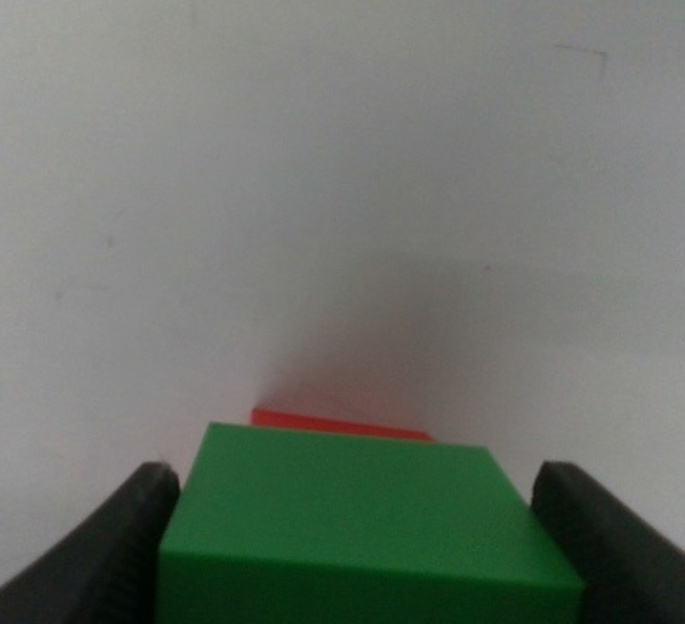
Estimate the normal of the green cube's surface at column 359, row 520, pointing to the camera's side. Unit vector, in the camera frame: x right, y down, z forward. (0.13, -0.98, -0.14)
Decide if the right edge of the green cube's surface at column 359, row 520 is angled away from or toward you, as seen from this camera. Away.
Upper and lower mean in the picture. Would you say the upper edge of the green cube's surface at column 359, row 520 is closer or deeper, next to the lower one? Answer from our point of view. Deeper.
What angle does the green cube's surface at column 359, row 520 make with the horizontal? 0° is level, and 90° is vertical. 79°.
